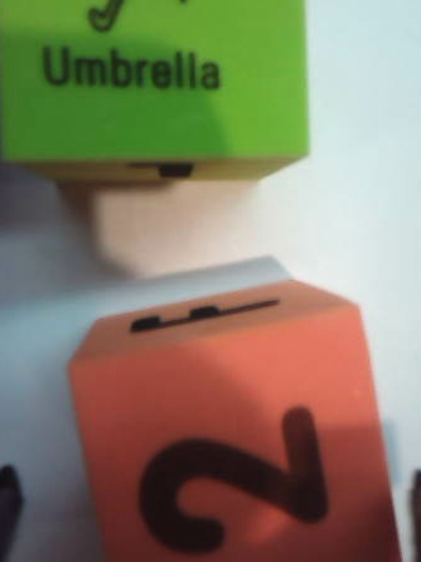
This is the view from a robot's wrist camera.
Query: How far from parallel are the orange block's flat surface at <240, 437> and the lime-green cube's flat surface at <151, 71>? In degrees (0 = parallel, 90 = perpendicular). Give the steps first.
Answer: Normal (right, down, forward): (0.06, 0.16, -0.99)
Other normal: (0.11, 0.09, -0.99)
Result: 5 degrees
